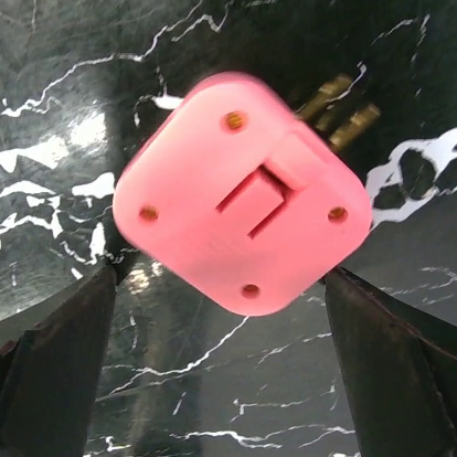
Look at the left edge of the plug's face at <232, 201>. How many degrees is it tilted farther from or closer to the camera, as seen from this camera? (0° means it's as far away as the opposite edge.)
0 deg

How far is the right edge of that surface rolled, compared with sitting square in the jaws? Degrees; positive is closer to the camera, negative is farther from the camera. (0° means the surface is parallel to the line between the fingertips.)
1

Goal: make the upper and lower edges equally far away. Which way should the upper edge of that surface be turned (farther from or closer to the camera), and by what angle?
turn it 27 deg farther from the camera

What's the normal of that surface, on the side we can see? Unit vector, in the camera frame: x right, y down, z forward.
[-0.01, 0.52, -0.86]

